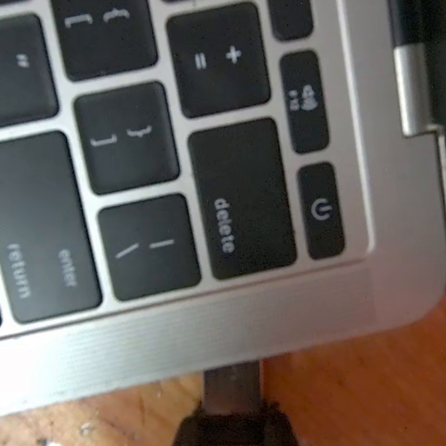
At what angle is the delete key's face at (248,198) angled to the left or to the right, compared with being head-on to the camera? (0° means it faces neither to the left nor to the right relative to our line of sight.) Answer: right by 8 deg
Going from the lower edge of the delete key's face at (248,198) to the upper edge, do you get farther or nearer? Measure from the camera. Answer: nearer
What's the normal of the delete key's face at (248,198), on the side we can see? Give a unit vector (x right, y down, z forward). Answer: (0.07, 0.31, -0.95)
